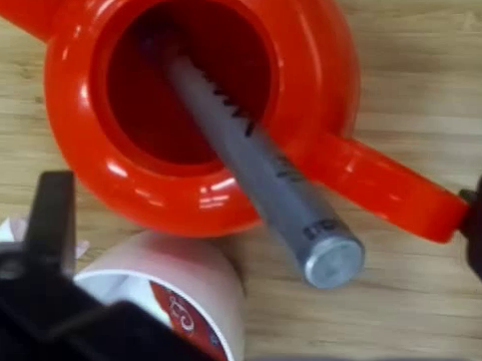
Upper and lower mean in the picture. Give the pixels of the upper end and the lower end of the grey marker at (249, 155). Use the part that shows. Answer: (155, 38) and (349, 279)
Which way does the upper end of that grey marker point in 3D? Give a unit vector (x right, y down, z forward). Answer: [-0.38, -0.52, 0.76]
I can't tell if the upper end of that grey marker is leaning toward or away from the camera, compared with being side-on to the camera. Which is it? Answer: away
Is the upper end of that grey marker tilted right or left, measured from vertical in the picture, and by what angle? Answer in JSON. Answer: {"direction": "left", "degrees": 39}
